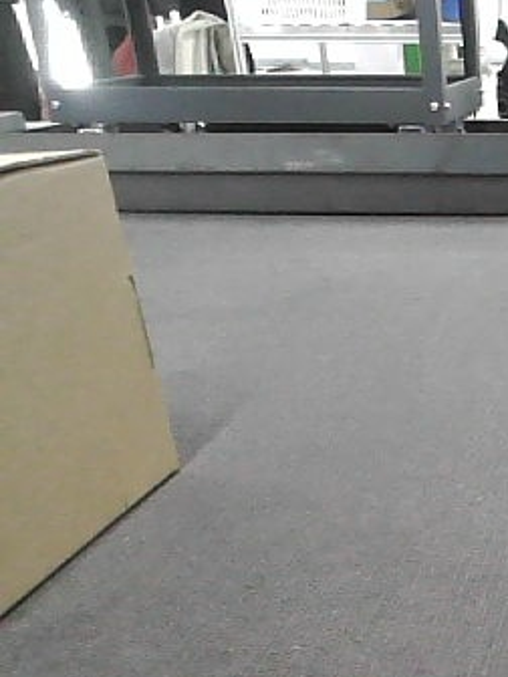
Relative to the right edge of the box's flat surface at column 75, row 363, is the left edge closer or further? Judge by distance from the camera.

Closer

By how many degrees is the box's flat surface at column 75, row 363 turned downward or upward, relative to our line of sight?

0°

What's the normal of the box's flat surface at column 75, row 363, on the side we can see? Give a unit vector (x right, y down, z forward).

[0.86, 0.00, -0.51]

